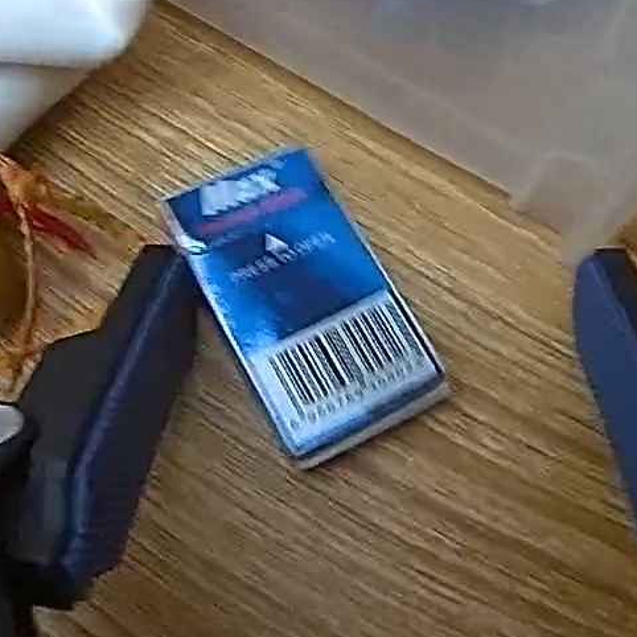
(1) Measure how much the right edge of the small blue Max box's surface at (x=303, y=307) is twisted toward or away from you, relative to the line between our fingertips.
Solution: 10 degrees away
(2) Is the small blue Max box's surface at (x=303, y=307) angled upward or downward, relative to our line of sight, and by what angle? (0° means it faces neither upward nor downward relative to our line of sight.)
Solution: 20 degrees up
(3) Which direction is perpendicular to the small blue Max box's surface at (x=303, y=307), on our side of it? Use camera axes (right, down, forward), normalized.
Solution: (0.11, -0.34, -0.94)
